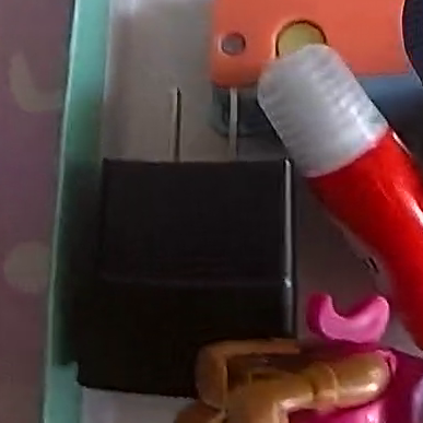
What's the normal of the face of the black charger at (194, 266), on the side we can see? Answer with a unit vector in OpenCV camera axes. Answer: (-0.16, -0.06, -0.99)
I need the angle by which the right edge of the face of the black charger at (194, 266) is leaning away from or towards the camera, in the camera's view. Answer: 10 degrees towards
